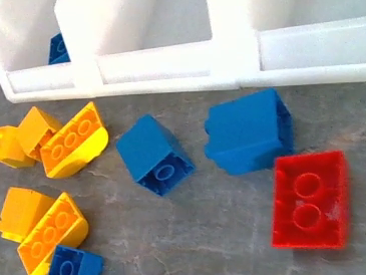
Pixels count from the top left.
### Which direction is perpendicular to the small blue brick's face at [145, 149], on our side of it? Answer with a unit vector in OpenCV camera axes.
(-0.51, -0.42, -0.75)

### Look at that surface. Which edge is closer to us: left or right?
The right edge

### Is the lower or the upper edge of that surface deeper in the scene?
The upper edge

